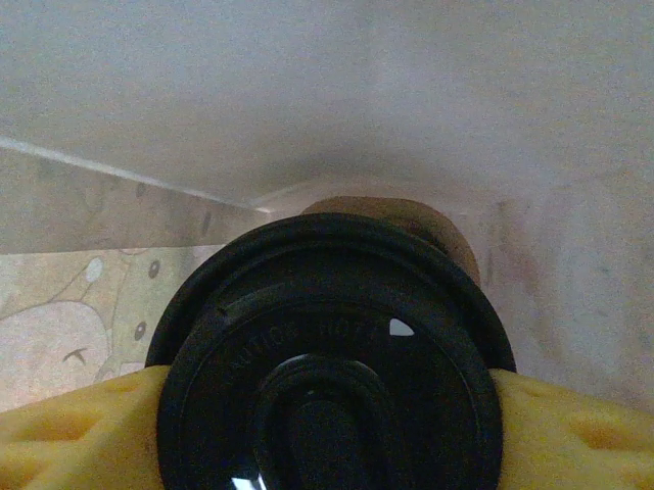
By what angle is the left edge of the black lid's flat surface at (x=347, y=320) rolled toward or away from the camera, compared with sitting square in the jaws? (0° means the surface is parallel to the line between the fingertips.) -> away from the camera by 1 deg
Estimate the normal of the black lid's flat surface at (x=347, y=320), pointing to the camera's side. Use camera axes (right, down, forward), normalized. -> (-0.02, 0.02, -1.00)
